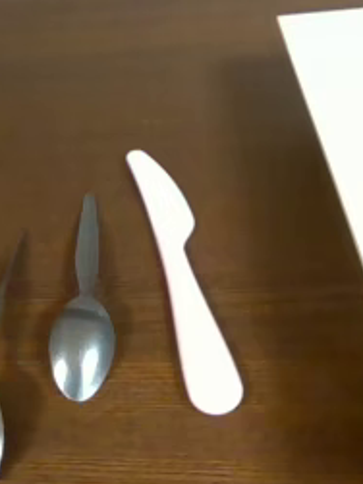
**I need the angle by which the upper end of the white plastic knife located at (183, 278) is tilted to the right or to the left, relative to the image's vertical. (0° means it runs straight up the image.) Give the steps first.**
Ends: upper (148, 147); lower (219, 414)
Result: 15 degrees to the left.

